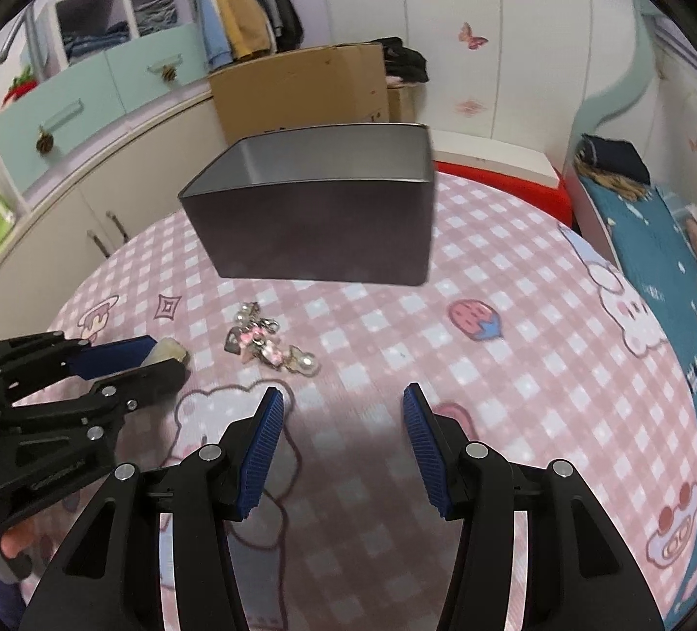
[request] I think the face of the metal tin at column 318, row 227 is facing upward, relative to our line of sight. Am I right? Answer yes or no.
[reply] no
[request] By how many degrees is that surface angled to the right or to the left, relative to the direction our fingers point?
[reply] 14 degrees left
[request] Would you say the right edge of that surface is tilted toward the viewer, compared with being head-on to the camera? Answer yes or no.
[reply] yes
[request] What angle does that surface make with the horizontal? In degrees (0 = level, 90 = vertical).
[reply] 90 degrees
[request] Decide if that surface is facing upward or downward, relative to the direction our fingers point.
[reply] down
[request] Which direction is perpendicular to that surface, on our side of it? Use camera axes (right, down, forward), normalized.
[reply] [-0.17, 0.80, -0.58]
